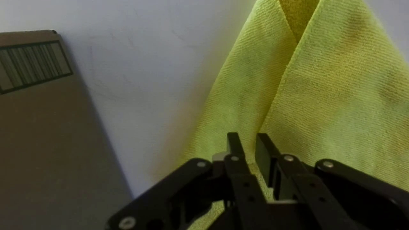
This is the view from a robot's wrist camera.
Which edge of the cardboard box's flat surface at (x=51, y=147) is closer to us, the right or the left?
Left

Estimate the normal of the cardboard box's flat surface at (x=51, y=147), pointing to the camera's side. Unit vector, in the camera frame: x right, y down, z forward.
(0.92, -0.08, -0.37)

